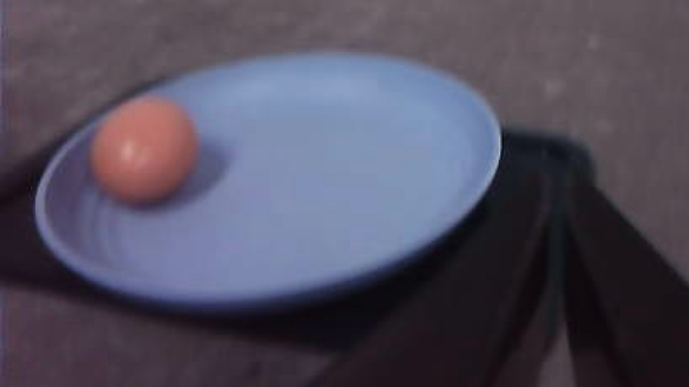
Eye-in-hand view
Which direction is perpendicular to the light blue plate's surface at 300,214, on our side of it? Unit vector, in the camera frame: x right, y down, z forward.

[-0.07, -0.79, -0.61]

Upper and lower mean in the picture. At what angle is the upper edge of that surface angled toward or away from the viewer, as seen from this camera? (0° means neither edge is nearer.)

Away by 51 degrees

